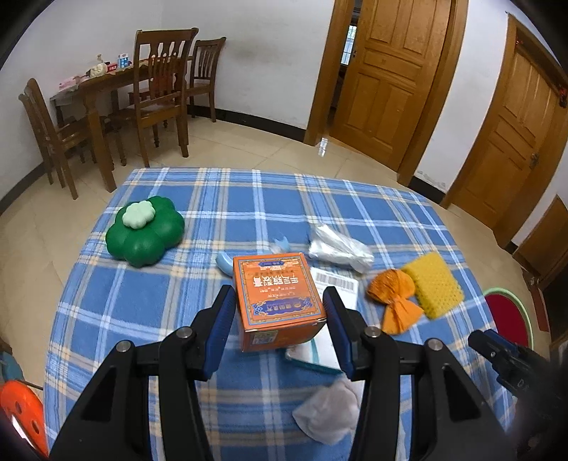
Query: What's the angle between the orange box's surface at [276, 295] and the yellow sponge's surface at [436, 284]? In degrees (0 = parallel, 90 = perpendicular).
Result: 3°
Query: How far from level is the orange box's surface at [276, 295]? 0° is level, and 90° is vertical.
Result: 1°
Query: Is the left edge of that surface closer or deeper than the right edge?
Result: closer
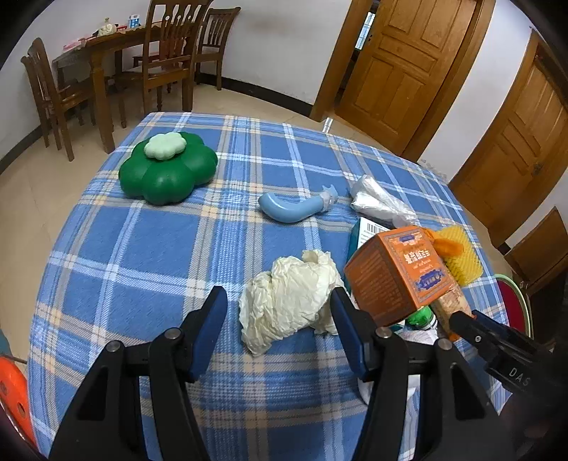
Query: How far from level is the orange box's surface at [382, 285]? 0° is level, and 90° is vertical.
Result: 89°
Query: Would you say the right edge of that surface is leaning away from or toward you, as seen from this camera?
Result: toward me
